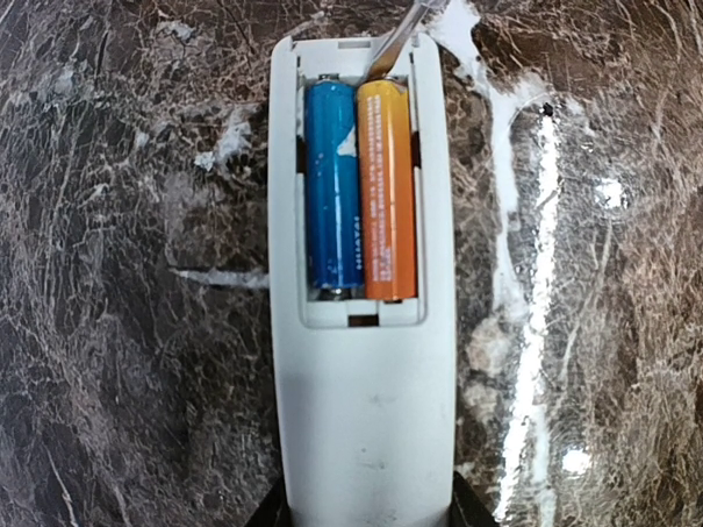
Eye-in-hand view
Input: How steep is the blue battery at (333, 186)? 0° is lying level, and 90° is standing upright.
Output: 1 deg
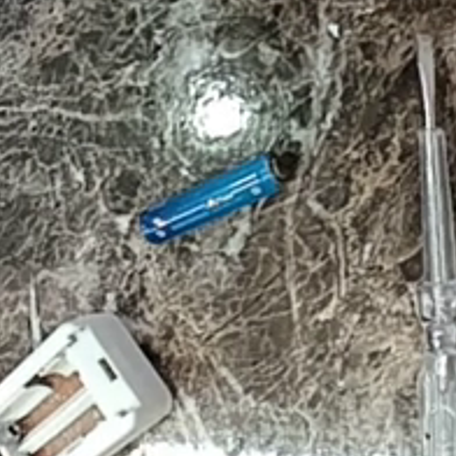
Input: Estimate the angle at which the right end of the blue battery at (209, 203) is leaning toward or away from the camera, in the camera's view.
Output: 29 deg toward
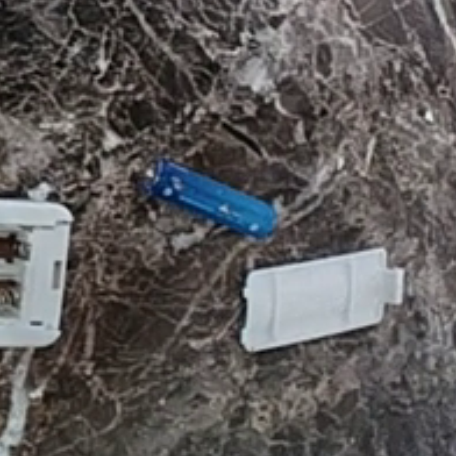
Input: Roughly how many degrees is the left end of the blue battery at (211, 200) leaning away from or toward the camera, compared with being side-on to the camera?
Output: 30 deg toward
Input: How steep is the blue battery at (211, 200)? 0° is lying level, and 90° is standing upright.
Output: 0 deg
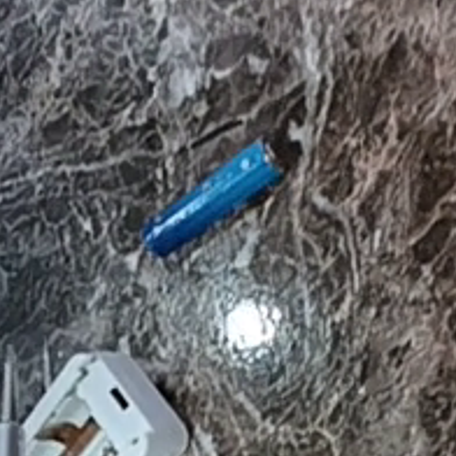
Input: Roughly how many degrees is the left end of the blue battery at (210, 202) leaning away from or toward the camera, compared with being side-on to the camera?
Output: 25 deg away
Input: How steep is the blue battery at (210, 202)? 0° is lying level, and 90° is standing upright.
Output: 1 deg
